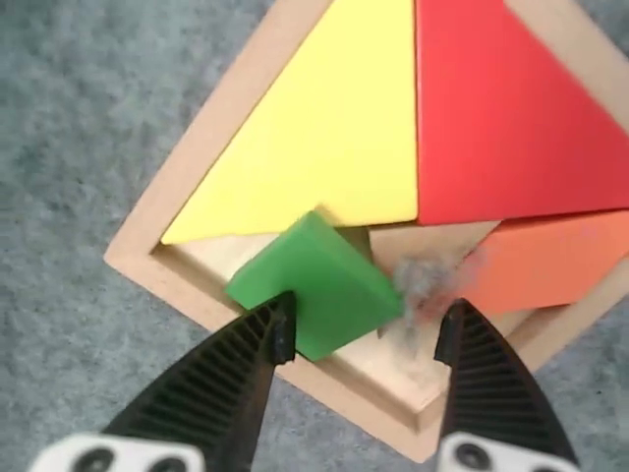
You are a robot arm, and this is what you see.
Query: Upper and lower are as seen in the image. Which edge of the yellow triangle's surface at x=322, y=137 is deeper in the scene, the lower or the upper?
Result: lower
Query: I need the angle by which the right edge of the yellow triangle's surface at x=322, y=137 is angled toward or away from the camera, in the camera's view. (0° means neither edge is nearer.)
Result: toward by 1 deg
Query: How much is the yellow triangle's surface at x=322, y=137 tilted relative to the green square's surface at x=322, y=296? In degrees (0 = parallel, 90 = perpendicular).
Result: 14 deg
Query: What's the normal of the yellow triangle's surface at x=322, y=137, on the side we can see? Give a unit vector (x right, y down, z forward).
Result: [-0.04, 0.37, -0.93]
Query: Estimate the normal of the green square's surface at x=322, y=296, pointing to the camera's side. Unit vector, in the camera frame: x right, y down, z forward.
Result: [-0.19, 0.52, -0.83]
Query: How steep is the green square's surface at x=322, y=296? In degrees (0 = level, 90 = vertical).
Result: 14 deg
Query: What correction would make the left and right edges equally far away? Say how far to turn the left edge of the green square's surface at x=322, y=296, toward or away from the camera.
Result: turn it toward the camera by 13 deg
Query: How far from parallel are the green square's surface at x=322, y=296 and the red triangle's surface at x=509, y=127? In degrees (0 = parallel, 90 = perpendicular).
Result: 15 deg
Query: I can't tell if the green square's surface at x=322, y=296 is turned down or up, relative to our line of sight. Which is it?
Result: down
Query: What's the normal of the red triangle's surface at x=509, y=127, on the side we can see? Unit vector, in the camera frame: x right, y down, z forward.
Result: [0.00, 0.37, -0.93]
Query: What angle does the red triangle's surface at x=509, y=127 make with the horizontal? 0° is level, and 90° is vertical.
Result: 1 deg
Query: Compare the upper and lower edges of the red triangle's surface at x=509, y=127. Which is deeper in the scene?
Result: lower
